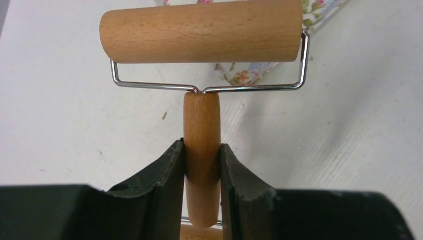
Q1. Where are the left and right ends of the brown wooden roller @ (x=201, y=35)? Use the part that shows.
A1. (x=100, y=37) and (x=301, y=33)

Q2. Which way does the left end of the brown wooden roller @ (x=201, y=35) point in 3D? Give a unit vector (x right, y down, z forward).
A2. (-0.98, -0.07, 0.20)

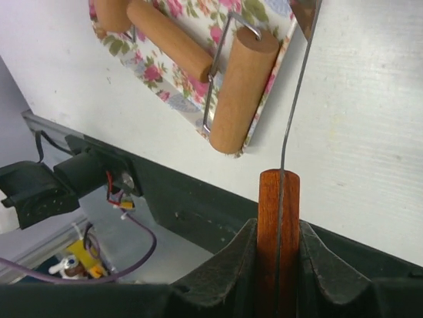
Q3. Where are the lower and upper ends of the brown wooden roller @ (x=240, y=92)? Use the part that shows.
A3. (x=222, y=152) and (x=260, y=27)

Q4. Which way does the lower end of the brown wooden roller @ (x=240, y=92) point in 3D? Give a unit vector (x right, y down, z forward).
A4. (-0.17, 0.63, 0.76)

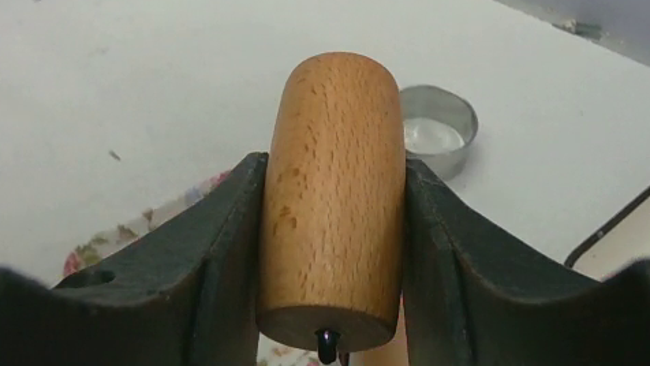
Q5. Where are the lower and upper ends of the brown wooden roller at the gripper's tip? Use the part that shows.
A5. (x=326, y=350) and (x=347, y=53)

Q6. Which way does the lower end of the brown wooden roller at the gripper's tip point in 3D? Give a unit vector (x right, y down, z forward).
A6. (-0.07, 0.83, -0.56)

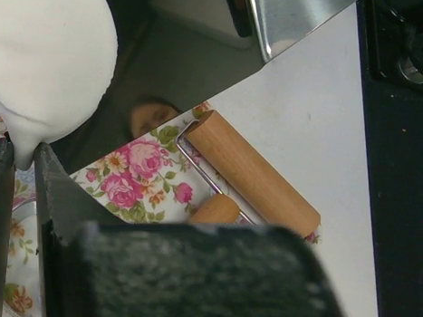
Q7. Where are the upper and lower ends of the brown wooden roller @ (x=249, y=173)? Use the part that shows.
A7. (x=197, y=120) and (x=309, y=233)

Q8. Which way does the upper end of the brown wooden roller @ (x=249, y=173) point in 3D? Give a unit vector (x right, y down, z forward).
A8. (-0.66, -0.72, -0.22)

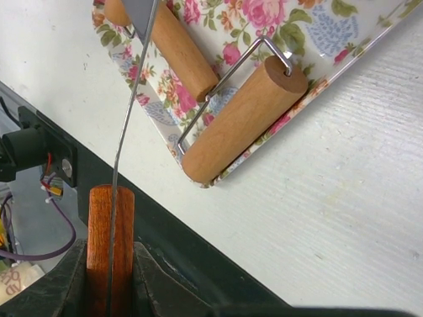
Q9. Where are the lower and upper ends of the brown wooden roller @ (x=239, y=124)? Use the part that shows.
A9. (x=190, y=177) and (x=294, y=64)

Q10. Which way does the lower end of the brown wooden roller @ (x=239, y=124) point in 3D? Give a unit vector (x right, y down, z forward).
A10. (-0.49, 0.54, 0.68)

